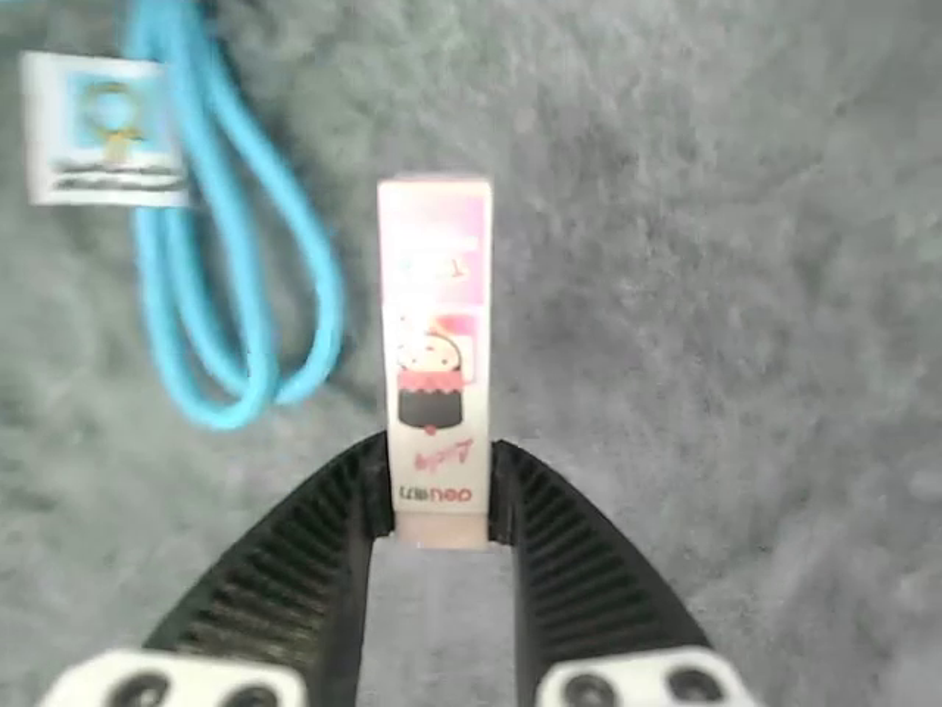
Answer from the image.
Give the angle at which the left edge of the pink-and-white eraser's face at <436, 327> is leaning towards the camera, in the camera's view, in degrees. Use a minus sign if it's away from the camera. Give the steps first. Normal (right, down, forward): [-0.05, 0.38, -0.92]
Result: -6
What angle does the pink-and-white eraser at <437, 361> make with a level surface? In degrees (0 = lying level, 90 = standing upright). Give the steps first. Ends: upper <433, 174>; lower <440, 549>
Axis, lower to upper (right, down, forward): [0.00, -0.93, -0.37]
Up: [0.01, 0.26, -0.97]
Result: 7 degrees
